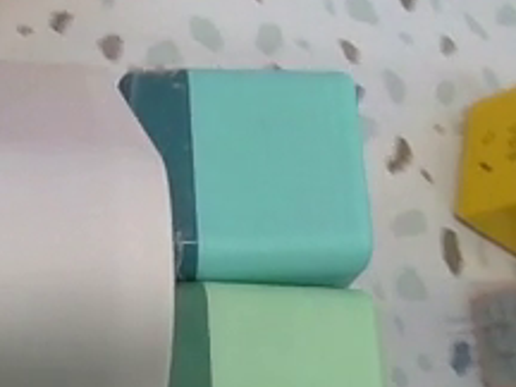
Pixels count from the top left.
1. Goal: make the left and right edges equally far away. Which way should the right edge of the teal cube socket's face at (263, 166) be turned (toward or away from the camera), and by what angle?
turn it 14 deg toward the camera
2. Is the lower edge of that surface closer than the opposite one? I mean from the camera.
yep
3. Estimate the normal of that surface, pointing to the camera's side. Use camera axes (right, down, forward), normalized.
(0.21, -0.40, -0.89)
